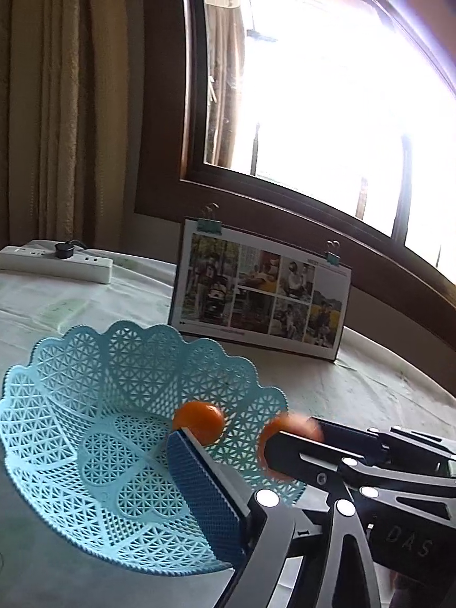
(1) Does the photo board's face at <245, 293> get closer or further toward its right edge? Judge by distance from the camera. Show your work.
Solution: Normal (right, down, forward): x=0.37, y=0.14, z=-0.92
Result: Further
